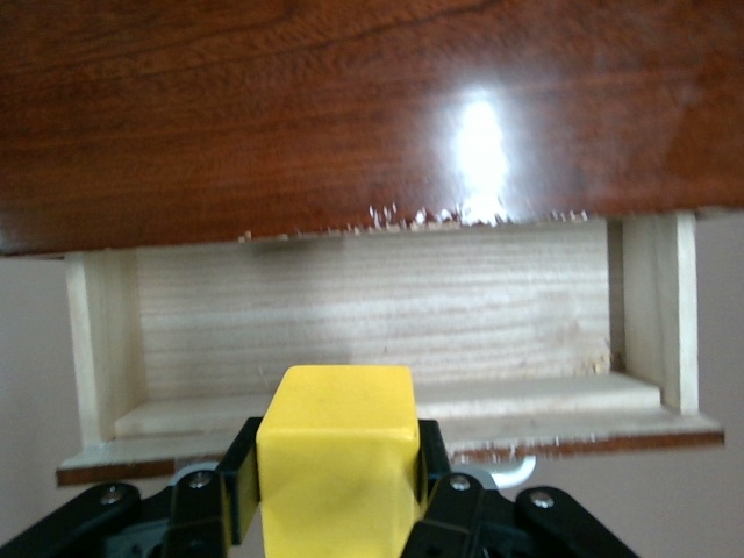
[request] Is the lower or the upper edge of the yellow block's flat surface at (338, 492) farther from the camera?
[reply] Lower
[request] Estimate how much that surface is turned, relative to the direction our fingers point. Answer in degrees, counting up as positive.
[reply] -3
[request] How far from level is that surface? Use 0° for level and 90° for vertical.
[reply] 9 degrees
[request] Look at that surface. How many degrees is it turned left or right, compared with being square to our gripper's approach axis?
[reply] 0 degrees
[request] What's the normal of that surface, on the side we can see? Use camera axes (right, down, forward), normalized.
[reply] (0.00, 0.17, -0.99)
